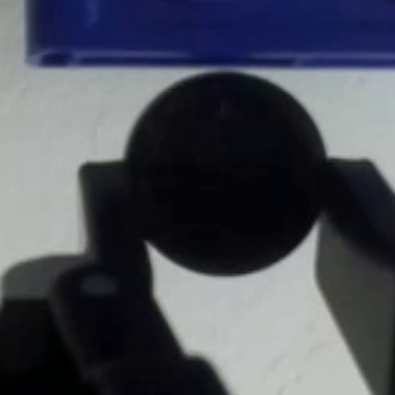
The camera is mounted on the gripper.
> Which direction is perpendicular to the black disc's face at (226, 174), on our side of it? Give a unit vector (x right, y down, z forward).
[0.17, 0.05, -0.98]
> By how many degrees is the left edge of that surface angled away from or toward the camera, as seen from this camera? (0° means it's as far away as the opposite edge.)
Toward the camera by 11 deg
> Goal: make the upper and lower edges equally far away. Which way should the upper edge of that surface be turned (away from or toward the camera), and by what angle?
Turn it away from the camera by 1 deg
